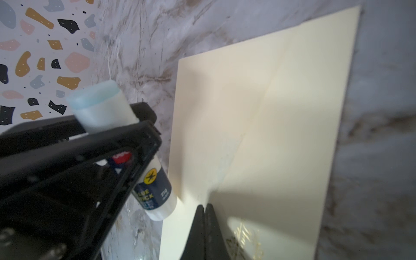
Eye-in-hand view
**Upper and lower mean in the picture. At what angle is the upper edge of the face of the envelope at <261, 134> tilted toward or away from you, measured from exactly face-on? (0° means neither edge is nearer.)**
0 degrees

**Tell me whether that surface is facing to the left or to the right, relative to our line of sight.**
left

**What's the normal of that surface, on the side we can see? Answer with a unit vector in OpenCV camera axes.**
[-0.67, -0.02, -0.74]

